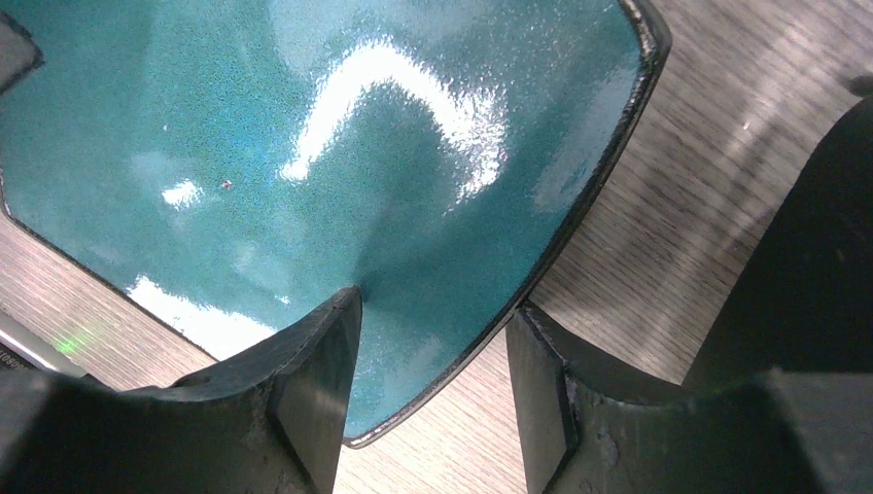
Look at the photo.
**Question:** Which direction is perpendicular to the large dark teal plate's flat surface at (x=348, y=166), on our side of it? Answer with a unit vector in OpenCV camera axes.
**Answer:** (-0.28, 0.37, -0.89)

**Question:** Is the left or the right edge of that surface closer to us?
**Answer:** right

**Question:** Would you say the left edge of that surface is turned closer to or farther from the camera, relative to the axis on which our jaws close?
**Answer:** farther

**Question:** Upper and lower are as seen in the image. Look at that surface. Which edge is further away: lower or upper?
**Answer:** lower

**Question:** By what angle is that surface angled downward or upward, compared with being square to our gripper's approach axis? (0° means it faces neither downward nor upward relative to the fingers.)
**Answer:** 28° up

